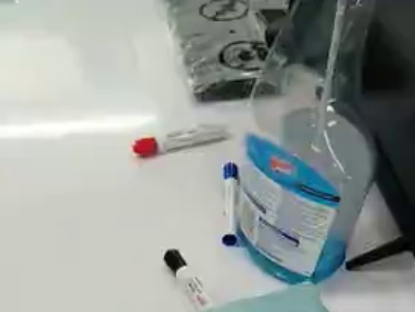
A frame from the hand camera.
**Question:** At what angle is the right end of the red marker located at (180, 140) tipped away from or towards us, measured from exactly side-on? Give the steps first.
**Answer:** Ends: right (228, 129); left (133, 151)
Axis, left to right (right, down, forward): (0.92, -0.21, 0.32)
Result: 16 degrees away.

